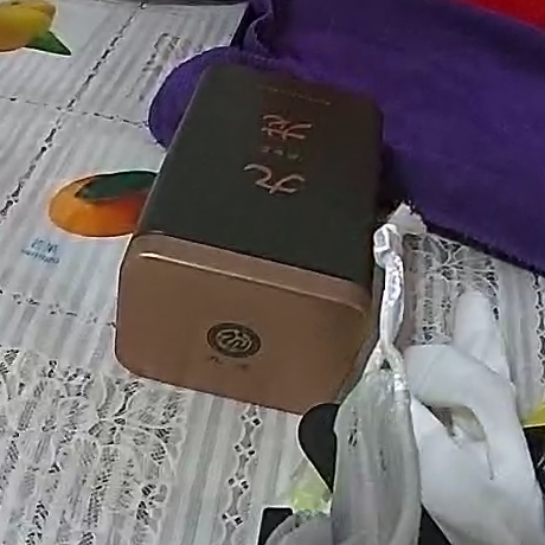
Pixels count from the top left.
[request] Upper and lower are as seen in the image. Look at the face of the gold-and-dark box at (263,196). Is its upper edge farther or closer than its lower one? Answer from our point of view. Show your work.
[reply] Normal (right, down, forward): (0.19, -0.66, -0.72)
Result: farther
